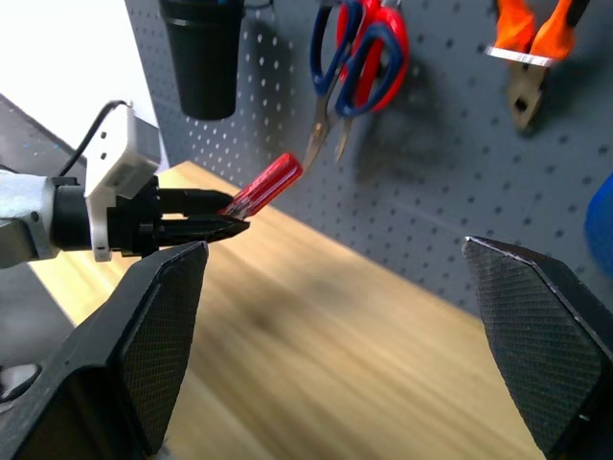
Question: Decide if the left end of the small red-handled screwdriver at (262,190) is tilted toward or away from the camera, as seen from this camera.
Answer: away from the camera

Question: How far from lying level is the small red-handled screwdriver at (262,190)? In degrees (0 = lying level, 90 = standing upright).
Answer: 38 degrees

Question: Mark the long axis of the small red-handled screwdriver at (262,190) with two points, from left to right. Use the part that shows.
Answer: (227,221) and (297,160)

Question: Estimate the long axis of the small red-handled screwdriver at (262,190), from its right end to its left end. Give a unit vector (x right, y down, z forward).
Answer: [-0.74, 0.59, 0.32]

